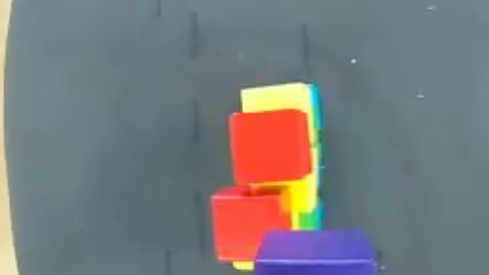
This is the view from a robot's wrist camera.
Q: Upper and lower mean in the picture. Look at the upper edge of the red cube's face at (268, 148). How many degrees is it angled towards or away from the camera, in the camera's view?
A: 0°
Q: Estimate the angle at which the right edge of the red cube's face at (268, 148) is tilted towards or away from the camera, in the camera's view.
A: 10° towards
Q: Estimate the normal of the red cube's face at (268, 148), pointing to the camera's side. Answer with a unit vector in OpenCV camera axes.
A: (-0.23, -0.02, -0.97)
